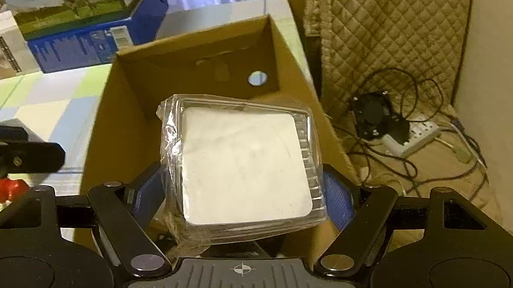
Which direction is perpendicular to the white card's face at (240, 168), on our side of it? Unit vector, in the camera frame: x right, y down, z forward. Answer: x=0.19, y=-0.39, z=-0.90
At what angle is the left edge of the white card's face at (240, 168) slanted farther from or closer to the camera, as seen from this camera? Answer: 9 deg closer.
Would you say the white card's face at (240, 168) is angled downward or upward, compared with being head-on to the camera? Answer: Up.
